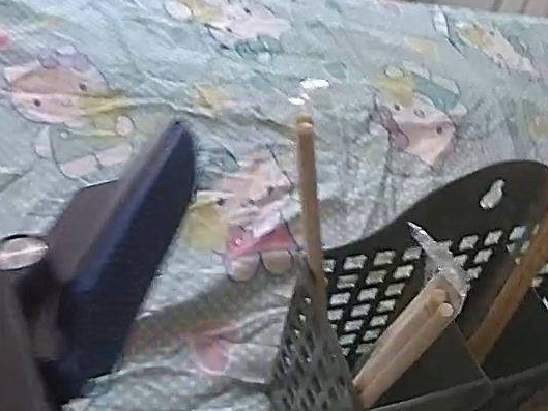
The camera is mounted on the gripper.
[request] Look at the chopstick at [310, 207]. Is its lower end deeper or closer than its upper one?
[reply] Deeper
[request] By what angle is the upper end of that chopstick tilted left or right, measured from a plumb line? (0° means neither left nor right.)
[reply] Left by 18 degrees
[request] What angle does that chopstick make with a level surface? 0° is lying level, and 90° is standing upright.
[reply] 71 degrees
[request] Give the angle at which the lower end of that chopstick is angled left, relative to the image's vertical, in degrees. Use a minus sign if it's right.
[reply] -5
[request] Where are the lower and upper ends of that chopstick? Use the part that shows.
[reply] [318, 299] and [303, 113]
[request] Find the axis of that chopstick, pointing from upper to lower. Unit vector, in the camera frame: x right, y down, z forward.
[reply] x=0.08, y=0.78, z=0.62
